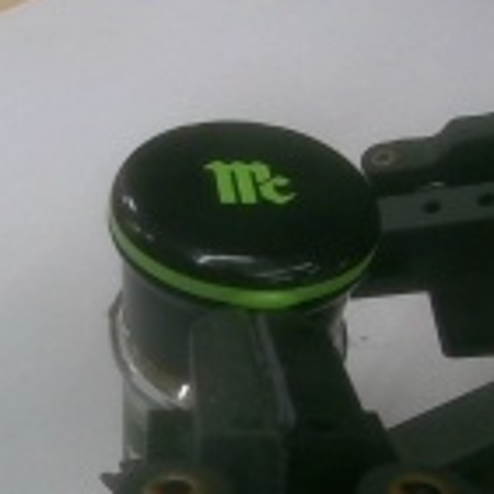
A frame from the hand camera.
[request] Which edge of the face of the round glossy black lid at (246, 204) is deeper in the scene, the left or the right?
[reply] right
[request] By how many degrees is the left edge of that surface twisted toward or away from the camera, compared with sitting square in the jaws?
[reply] 6° toward
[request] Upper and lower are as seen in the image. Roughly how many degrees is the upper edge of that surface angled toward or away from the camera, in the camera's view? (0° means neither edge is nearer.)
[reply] 49° away
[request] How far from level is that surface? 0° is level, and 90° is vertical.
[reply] 3°
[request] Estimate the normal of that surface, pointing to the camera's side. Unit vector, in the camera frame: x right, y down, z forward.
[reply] x=0.16, y=-0.70, z=-0.69
